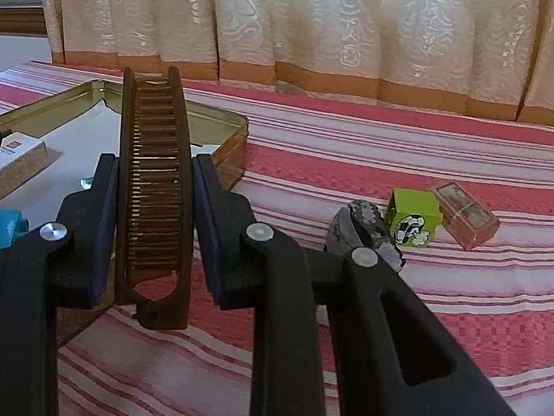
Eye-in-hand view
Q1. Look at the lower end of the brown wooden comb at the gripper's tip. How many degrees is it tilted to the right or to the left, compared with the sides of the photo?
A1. 0 deg

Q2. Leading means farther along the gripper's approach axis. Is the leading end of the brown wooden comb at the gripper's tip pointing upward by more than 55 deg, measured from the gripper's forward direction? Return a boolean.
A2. false

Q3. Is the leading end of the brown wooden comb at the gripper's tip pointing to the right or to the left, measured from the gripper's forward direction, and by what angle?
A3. 0 deg

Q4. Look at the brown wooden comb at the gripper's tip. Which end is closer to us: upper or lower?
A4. lower

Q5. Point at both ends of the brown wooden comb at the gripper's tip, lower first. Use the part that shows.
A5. (x=155, y=329) and (x=155, y=67)

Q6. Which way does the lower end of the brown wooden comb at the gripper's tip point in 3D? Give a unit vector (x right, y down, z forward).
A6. [0.17, 0.94, -0.30]

